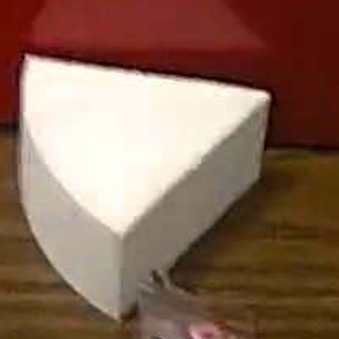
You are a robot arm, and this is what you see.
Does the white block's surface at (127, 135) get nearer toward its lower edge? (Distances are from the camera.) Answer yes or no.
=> Yes
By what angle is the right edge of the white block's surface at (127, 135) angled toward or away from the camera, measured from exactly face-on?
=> 3° away
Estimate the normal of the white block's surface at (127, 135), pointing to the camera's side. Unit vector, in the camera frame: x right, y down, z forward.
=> (0.06, -0.71, -0.70)
